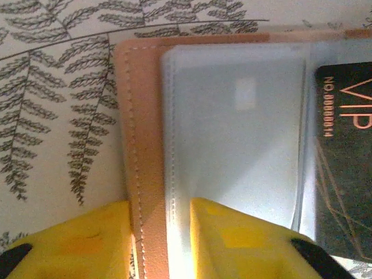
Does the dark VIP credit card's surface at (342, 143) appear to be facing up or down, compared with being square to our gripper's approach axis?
Up.
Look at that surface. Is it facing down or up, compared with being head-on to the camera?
Down.
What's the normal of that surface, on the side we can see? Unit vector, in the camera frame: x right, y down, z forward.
[-0.53, 0.26, -0.81]
